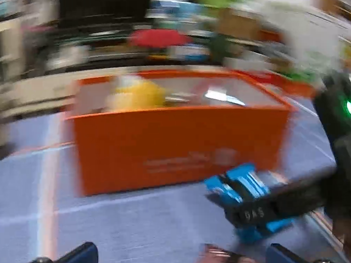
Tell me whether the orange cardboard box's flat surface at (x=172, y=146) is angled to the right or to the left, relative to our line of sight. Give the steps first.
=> Normal (right, down, forward): [0.26, 0.44, -0.86]
Result: To the right.
